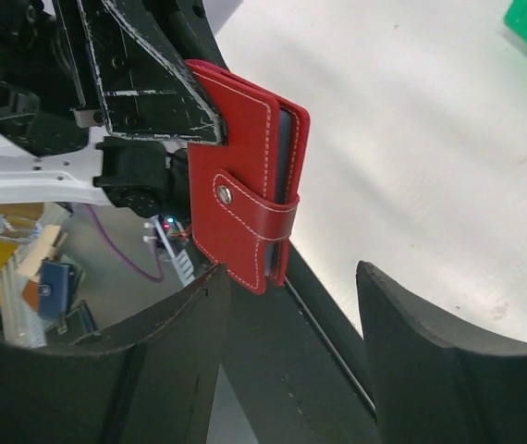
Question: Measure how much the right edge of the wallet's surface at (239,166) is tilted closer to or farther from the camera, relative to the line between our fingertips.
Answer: 43 deg closer to the camera

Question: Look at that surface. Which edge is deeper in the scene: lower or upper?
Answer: the lower edge

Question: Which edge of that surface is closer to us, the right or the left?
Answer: the right edge

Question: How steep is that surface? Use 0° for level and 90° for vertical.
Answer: 33 deg

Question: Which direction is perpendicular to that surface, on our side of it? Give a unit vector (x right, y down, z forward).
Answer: [-0.75, 0.27, -0.61]

